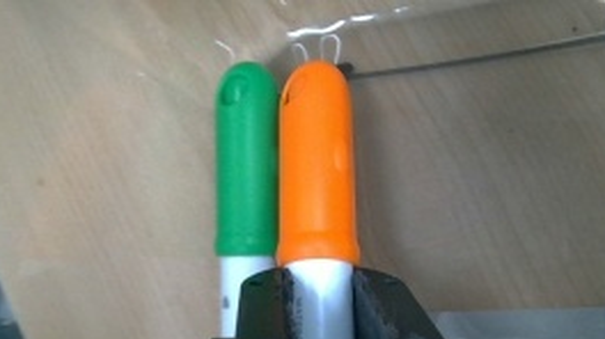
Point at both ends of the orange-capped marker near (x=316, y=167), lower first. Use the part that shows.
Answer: (x=321, y=263) and (x=310, y=62)
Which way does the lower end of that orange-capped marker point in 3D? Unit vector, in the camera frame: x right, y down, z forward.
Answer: x=0.05, y=0.94, z=-0.33
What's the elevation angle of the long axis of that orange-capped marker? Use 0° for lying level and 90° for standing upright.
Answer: 7 deg
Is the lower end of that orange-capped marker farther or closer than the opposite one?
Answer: Closer
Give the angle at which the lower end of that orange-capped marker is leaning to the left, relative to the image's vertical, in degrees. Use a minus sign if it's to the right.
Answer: -3
